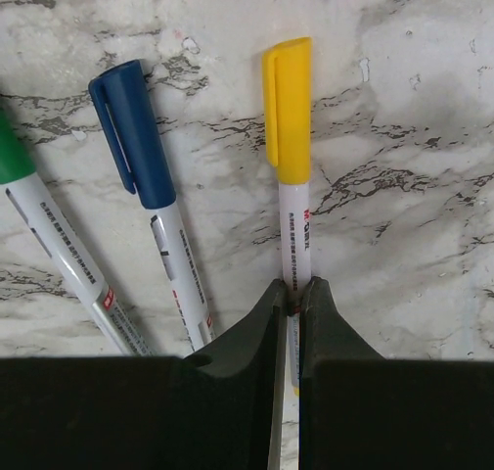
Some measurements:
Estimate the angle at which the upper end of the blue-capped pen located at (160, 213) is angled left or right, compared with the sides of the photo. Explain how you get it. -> Ends: upper (109, 63); lower (206, 345)
Result: 19° left
